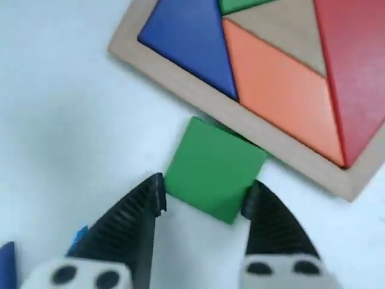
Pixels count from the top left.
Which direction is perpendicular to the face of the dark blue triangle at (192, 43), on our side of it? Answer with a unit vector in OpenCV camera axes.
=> (-0.09, 0.13, -0.99)
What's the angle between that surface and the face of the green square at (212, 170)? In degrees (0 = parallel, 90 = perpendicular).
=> 3 deg.
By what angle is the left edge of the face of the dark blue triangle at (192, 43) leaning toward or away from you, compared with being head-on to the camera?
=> 6 deg away.
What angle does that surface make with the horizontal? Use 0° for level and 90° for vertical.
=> 1 deg.
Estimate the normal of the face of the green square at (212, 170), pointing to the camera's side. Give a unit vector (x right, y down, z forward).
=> (-0.14, 0.14, -0.98)
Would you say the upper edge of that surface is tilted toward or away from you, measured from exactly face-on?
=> Toward.
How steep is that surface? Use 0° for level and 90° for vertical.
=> 4 deg.
